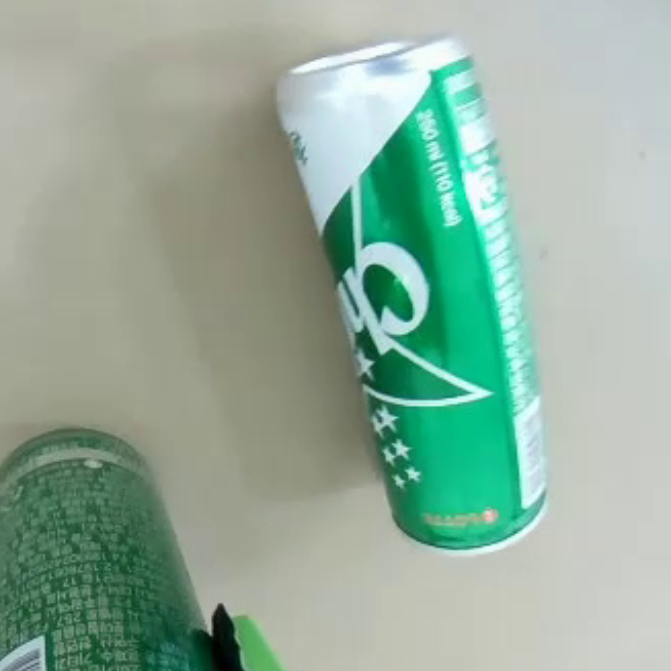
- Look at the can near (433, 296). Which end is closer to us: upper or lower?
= the upper end
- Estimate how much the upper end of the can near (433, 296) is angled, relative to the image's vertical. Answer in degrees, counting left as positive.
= 14
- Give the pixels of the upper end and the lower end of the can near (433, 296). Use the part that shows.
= (353, 49) and (481, 551)
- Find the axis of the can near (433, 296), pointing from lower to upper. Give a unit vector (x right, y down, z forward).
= [-0.27, -0.89, -0.38]
